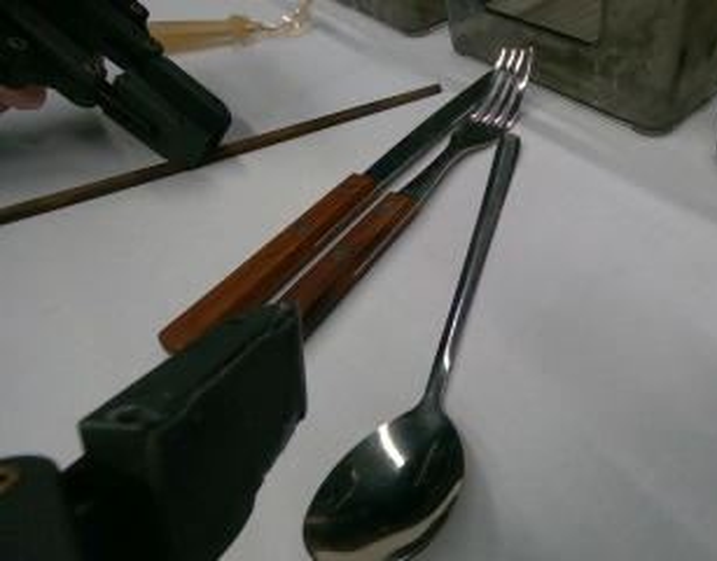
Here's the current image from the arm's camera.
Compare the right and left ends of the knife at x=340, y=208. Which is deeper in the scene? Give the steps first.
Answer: Ends: right x=494, y=77; left x=170, y=352
Axis, left to right (right, down, forward): (0.64, -0.65, 0.41)
Result: right
